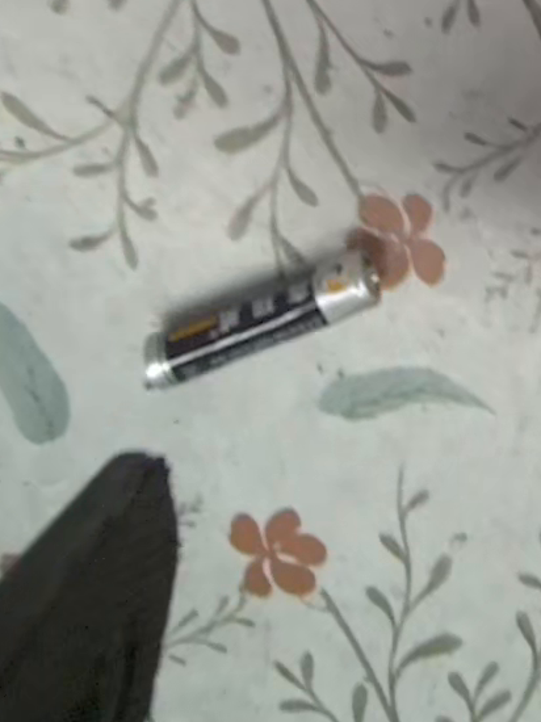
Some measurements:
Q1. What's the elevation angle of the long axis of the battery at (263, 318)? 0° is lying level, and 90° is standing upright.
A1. 1 deg

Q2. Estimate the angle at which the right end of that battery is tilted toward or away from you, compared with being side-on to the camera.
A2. 20 deg toward

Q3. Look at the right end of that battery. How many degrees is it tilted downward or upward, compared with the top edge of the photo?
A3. 22 deg up

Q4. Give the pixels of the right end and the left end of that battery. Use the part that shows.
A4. (376, 273) and (141, 367)

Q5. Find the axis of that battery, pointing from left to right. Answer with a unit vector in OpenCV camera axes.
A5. [0.89, -0.29, -0.34]

